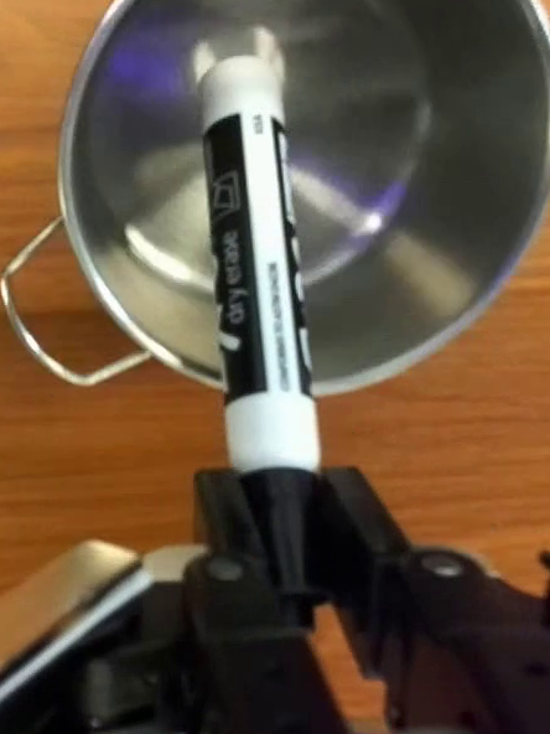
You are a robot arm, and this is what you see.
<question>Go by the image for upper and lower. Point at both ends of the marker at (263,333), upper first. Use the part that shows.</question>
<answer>(236,57) and (288,595)</answer>
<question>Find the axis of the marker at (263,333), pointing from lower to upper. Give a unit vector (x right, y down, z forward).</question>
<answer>(-0.10, -0.94, 0.34)</answer>
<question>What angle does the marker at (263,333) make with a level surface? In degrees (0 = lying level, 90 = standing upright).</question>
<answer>40 degrees</answer>
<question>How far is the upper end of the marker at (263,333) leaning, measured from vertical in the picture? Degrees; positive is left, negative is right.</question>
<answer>6</answer>
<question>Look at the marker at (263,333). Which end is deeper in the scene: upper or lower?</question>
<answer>Upper</answer>
